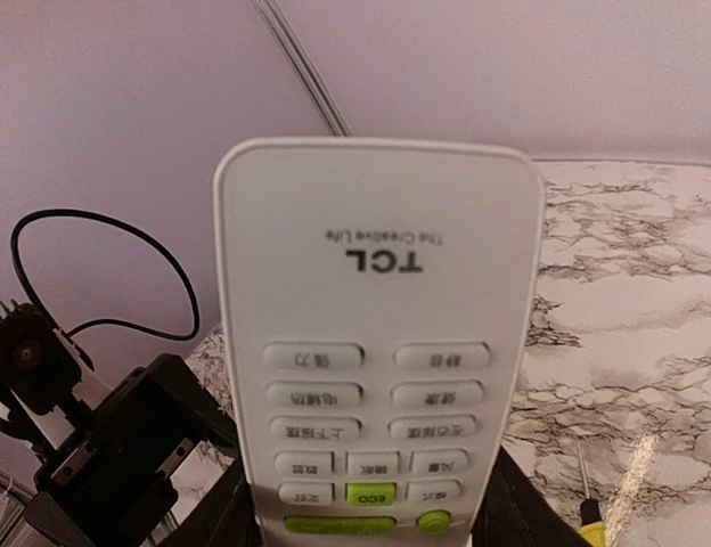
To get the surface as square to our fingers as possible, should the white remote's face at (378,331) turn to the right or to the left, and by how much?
turn it 1 deg left
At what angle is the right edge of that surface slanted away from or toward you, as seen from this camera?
5 deg away
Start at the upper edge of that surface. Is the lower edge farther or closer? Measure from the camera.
farther
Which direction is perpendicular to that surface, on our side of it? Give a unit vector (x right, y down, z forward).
x=0.02, y=0.25, z=-0.97
